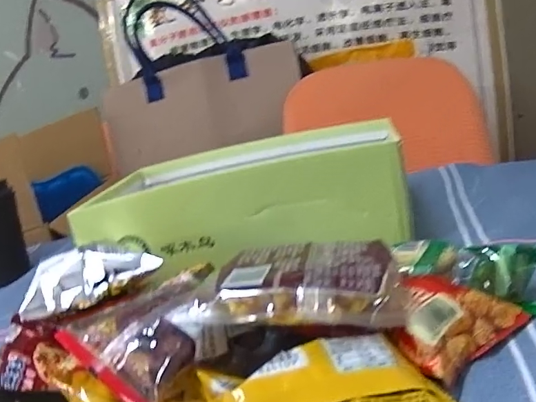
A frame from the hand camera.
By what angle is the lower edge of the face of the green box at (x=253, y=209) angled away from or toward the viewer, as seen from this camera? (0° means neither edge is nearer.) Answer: 16° away from the viewer
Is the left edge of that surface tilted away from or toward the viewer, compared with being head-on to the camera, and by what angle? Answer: 12° away from the viewer
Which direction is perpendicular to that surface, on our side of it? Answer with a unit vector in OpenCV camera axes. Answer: (-0.18, 0.26, -0.95)
